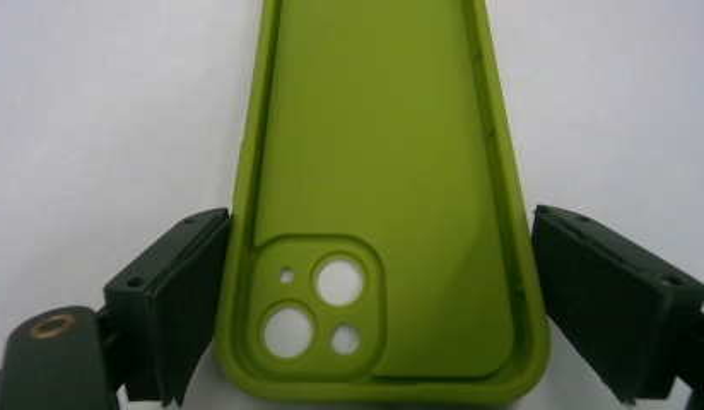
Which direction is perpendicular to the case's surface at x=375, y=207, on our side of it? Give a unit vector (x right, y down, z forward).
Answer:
[0.03, -0.39, -0.92]
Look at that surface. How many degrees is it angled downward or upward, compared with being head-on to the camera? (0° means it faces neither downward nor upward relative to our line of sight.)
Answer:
upward by 23°
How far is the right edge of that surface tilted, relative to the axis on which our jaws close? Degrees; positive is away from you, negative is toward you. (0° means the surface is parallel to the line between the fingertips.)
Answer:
0
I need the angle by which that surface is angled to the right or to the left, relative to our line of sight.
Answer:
to the right by 5°
